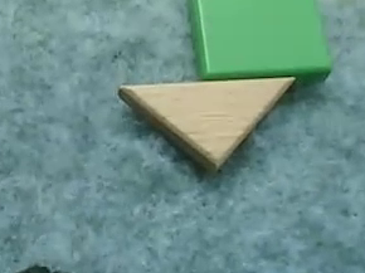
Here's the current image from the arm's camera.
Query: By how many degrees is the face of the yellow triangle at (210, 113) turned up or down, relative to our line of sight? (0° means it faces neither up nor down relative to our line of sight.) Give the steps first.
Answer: Normal (right, down, forward): (0.15, -0.36, -0.92)
Result: 24° up.
